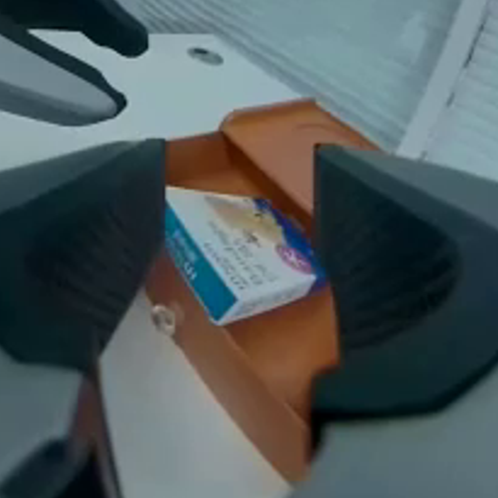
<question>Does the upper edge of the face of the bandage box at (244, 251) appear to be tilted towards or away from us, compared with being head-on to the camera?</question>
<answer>away</answer>
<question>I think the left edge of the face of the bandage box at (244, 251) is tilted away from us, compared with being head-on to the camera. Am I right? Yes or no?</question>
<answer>no</answer>
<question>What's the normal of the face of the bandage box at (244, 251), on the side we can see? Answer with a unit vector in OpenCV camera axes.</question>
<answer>(0.50, -0.64, -0.58)</answer>
